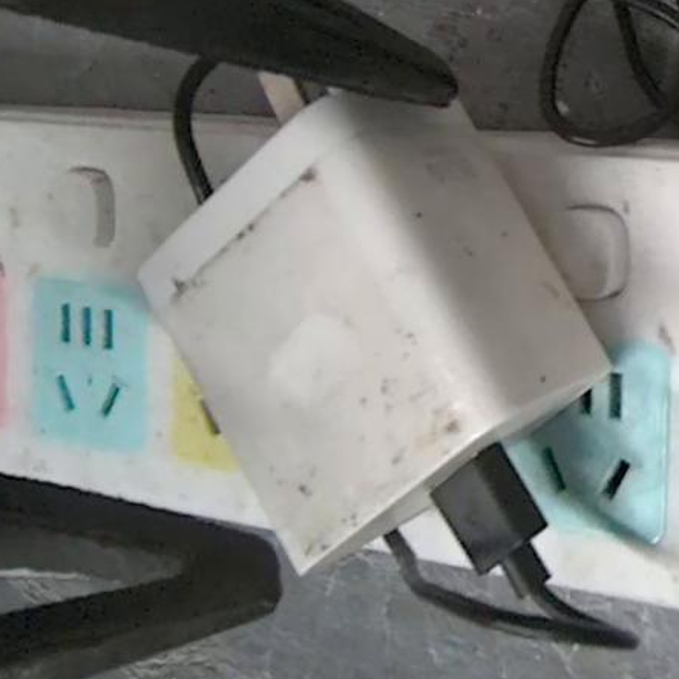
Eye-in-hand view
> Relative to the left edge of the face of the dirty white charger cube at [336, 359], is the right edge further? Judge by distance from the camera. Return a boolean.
false
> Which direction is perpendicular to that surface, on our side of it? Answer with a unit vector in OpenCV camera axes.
x=-0.72, y=0.19, z=-0.67
